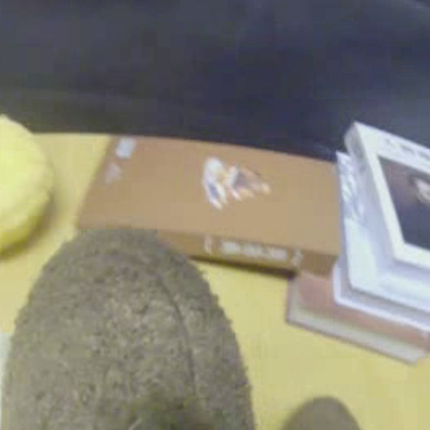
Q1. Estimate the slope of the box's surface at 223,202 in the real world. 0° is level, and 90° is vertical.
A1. 8°

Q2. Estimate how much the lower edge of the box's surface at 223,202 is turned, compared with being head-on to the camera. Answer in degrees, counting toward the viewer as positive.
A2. 46

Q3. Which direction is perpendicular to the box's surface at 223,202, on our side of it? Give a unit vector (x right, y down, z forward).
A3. (0.14, -0.70, -0.70)

